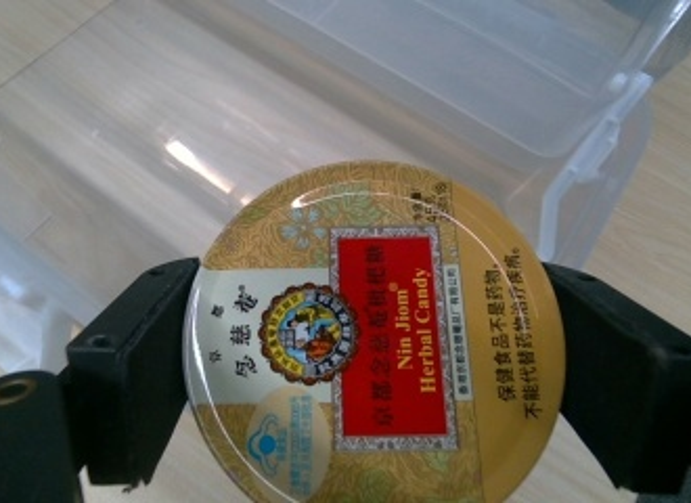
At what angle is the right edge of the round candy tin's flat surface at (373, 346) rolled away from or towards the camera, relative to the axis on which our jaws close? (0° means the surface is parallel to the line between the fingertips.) 0°
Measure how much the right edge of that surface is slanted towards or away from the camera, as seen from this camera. 7° away
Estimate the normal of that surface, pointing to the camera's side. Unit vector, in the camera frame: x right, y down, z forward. [0.06, -0.25, -0.97]
